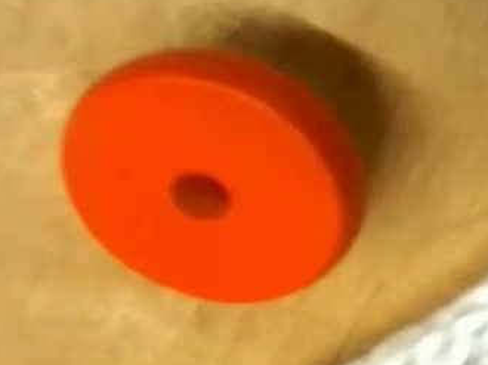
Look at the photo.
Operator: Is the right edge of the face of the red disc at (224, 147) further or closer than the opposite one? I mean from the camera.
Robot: closer
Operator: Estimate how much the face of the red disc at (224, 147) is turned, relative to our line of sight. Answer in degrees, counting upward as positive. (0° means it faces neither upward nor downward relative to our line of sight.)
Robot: -27
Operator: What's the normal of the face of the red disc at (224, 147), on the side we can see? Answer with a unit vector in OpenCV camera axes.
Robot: x=-0.39, y=0.44, z=-0.81
